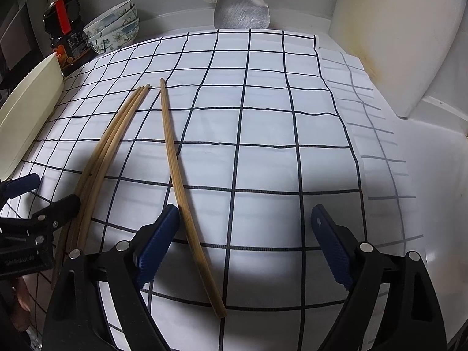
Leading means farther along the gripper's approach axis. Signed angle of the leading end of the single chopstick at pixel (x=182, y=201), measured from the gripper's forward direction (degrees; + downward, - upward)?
-43
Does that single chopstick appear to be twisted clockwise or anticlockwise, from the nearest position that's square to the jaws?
anticlockwise
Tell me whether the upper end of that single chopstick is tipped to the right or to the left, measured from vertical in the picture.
left
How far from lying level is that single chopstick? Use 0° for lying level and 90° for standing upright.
1°
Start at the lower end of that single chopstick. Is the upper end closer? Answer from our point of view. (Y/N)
N
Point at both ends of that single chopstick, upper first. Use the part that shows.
(x=162, y=78) and (x=223, y=317)
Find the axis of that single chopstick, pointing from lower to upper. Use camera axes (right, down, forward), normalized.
(-0.34, -0.82, 0.46)
